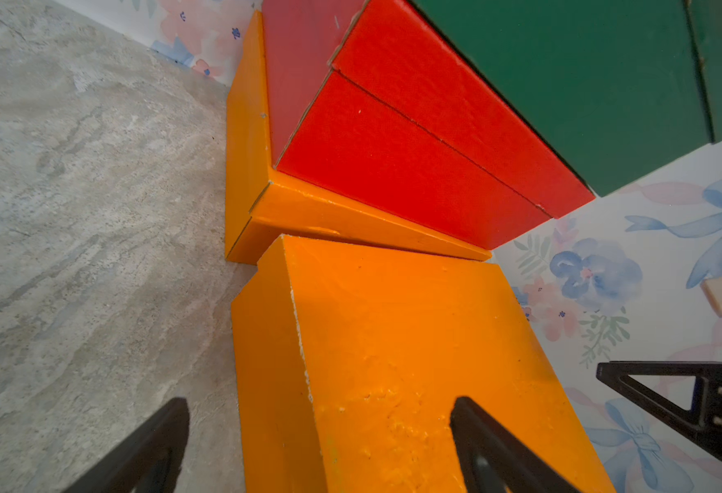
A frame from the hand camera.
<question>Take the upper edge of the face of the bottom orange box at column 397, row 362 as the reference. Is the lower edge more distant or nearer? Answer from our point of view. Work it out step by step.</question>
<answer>Normal (right, down, forward): (0.63, -0.47, -0.61)
Result: nearer</answer>
